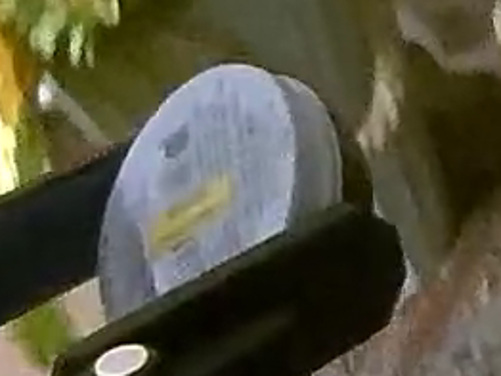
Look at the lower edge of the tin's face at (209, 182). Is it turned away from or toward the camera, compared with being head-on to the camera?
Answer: toward the camera
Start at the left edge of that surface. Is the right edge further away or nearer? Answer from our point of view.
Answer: nearer
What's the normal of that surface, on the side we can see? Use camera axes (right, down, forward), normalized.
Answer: (-0.71, -0.31, -0.63)
